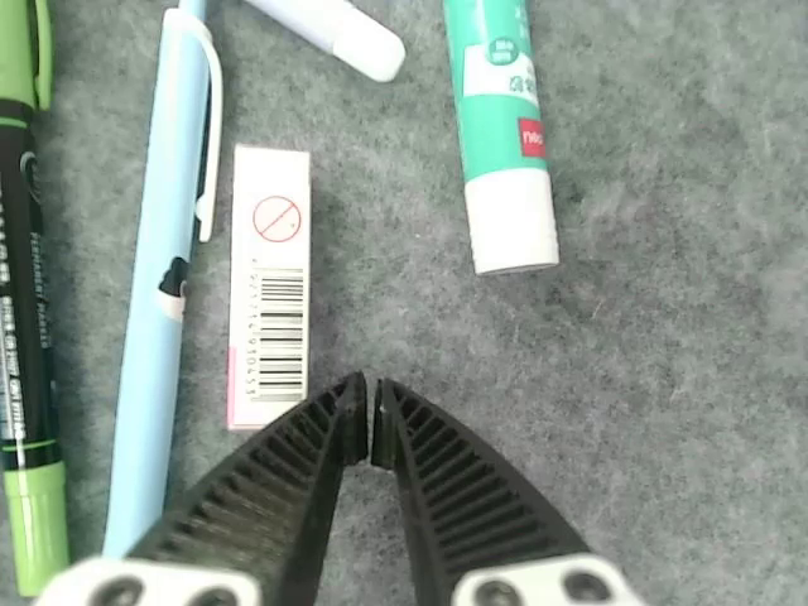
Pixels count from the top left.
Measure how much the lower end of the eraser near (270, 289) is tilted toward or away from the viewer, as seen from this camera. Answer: 4° toward
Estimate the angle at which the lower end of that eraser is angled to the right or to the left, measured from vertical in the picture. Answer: 2° left
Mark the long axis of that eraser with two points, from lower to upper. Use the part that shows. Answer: (263, 429) and (275, 148)
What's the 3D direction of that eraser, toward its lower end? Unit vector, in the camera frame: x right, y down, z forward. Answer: x=-0.03, y=1.00, z=-0.05
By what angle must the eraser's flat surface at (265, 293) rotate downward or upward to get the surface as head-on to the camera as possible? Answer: turn it 4° down
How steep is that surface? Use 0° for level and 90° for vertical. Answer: 1°
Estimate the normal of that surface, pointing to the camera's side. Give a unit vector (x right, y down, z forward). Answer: x=0.17, y=-0.05, z=-0.98
